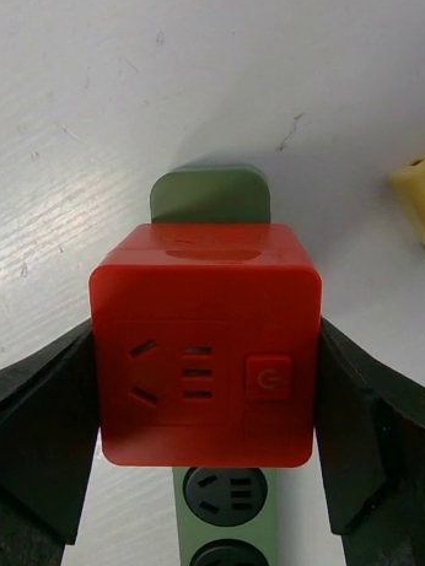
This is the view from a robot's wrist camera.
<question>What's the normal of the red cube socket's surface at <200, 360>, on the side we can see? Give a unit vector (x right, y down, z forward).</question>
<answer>x=-0.04, y=0.28, z=-0.96</answer>
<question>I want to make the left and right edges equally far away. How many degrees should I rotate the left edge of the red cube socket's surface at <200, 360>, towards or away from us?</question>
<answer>turn it towards us by 4°</answer>
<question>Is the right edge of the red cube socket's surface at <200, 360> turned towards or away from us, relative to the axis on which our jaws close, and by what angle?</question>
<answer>0°</answer>
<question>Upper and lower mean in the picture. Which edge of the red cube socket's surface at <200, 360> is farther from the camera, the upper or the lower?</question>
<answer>the lower edge</answer>
